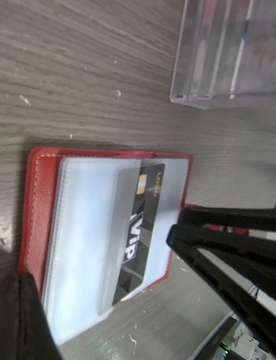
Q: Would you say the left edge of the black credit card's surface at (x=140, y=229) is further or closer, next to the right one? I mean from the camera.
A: closer
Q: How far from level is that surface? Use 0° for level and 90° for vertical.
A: 1°
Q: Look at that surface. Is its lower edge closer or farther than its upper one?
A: farther
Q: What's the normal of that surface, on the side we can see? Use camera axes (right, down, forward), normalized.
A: (0.86, 0.20, -0.47)
